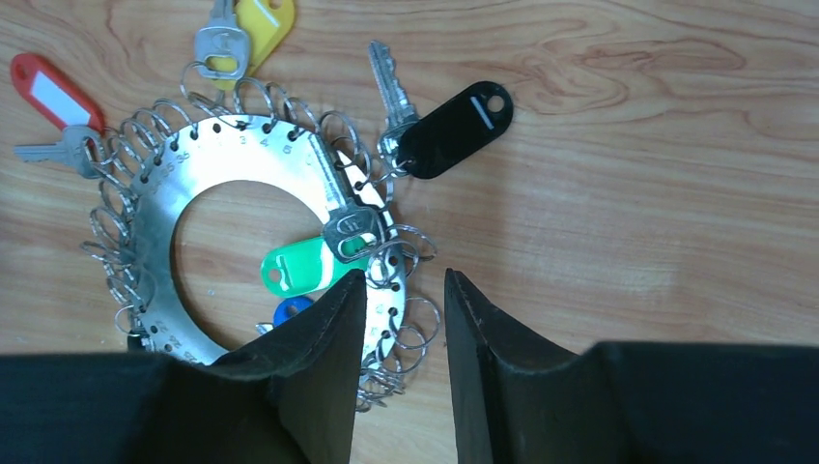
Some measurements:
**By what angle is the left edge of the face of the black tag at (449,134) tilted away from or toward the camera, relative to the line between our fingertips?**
6 degrees away

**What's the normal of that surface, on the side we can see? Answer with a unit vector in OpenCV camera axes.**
x=-0.10, y=0.23, z=-0.97

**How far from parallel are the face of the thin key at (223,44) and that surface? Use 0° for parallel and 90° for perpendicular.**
6 degrees

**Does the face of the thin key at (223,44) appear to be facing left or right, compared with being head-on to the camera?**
left

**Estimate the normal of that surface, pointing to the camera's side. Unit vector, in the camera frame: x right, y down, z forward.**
x=-0.20, y=0.24, z=-0.95

